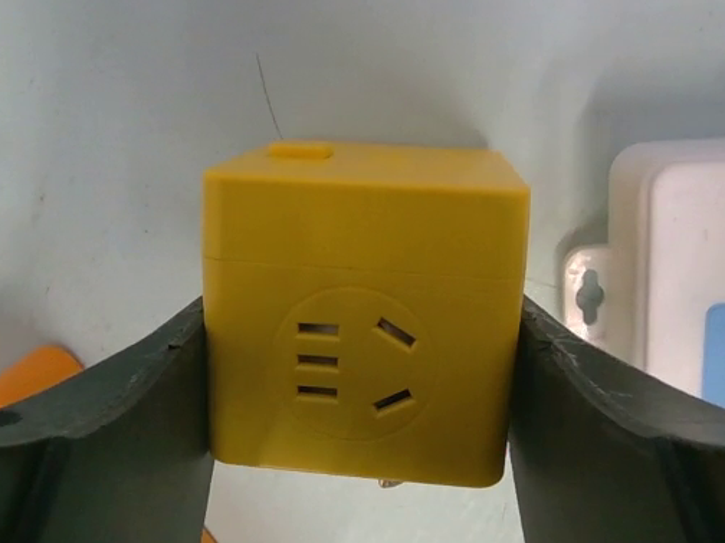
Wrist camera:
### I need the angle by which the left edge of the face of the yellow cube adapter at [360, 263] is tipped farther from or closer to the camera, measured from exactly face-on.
6° farther

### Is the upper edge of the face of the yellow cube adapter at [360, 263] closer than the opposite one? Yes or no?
yes

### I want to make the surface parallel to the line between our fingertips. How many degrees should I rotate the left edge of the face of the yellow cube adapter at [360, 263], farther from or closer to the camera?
turn it 5° closer to the camera

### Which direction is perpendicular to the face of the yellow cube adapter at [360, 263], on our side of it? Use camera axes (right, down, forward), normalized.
[-0.10, 0.28, -0.96]

